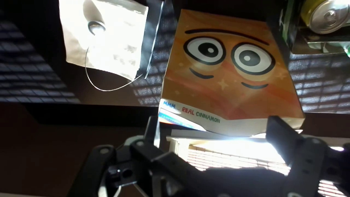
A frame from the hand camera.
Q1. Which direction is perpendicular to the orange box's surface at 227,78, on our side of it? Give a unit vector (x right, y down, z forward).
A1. (0.10, -0.63, -0.77)

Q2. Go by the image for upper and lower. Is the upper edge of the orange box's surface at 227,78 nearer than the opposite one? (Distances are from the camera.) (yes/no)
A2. No

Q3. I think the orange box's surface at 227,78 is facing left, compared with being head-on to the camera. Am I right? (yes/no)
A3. No

